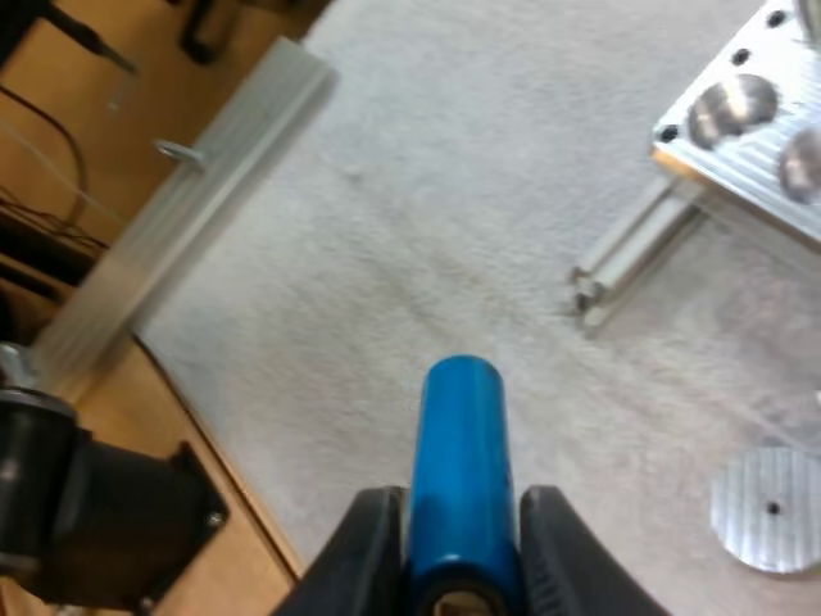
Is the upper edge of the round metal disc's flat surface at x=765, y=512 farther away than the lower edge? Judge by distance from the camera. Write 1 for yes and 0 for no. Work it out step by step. Normal (right, down, forward): [-0.54, -0.40, -0.74]
Result: 1
